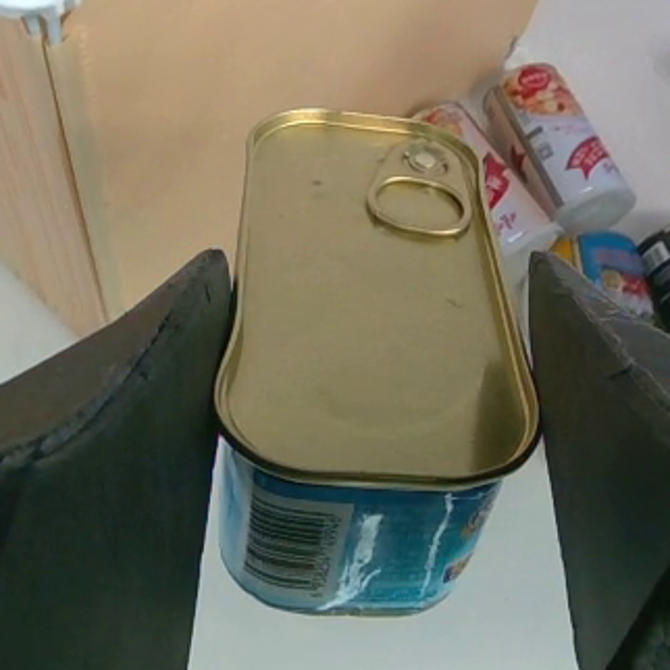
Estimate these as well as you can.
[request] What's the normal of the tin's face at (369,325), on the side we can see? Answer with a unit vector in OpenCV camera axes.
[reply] (0.09, -0.65, -0.76)
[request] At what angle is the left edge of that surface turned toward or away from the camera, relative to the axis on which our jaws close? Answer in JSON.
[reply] {"direction": "toward", "degrees": 9}
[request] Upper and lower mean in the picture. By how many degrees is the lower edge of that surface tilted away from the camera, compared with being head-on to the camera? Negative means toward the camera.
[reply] -41
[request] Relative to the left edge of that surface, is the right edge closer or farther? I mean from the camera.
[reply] Farther
